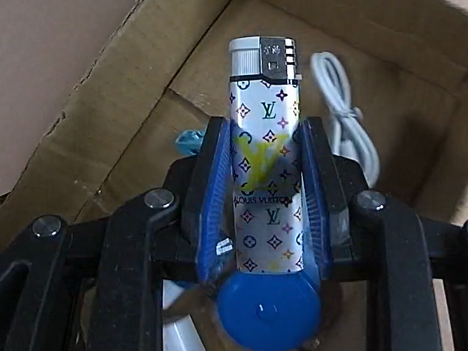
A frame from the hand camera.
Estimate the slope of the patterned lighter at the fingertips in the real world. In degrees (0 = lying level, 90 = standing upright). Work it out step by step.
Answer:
Ends: lower (273, 274); upper (264, 36)
Axis, upper to lower (right, down, forward): (0.03, 1.00, 0.06)
Up: (-0.25, -0.09, -0.96)
Result: 9°
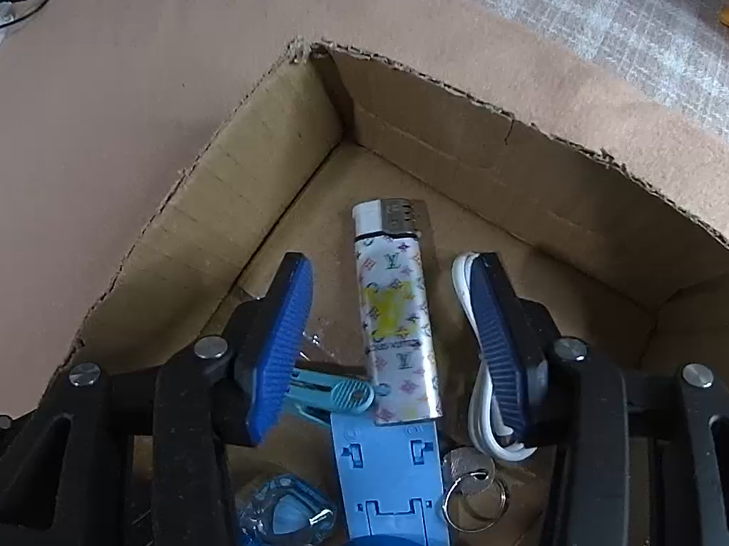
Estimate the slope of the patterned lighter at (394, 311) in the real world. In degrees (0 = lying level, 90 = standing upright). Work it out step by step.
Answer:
Ends: upper (380, 199); lower (410, 422)
Axis, lower to upper (right, down, forward): (-0.10, -0.95, 0.30)
Up: (-0.16, -0.16, -0.97)
Result: 7°
